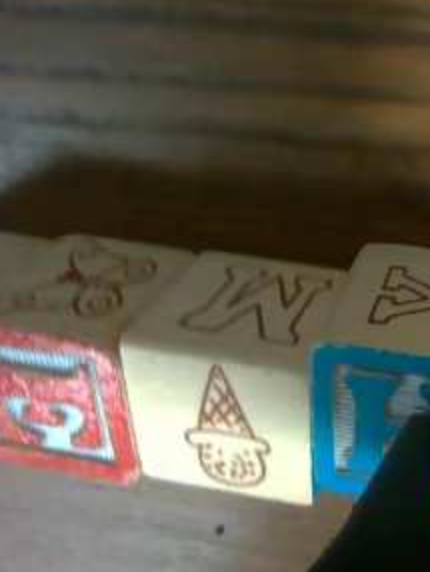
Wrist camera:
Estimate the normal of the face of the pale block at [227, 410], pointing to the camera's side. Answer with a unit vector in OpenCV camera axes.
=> x=-0.43, y=0.44, z=-0.79
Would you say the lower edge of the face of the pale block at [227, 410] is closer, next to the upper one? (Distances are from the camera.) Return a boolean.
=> False
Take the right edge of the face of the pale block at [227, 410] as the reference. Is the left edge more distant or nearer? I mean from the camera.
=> More distant
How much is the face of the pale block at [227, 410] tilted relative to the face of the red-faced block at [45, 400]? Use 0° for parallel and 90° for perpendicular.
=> 2 deg
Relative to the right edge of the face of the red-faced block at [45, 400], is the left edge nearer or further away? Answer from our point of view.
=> Further away
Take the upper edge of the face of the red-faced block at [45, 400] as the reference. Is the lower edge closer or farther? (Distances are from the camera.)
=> Farther
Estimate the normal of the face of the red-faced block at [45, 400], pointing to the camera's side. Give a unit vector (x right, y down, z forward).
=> x=-0.41, y=0.48, z=-0.78
